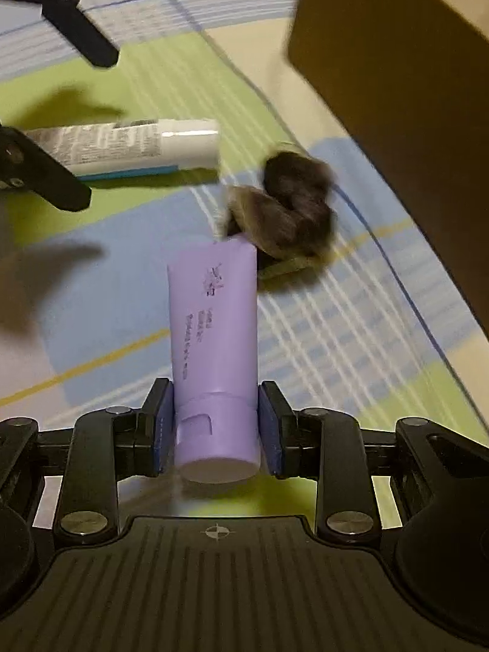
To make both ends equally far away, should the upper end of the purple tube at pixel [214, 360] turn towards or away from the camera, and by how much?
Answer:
turn it 33° towards the camera
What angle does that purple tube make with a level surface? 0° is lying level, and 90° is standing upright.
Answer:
14°
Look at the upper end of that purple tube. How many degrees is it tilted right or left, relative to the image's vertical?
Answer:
3° left
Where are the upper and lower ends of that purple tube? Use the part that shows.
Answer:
[208, 236] and [220, 483]
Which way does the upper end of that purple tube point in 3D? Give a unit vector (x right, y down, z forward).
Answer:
(-0.08, -0.82, 0.57)
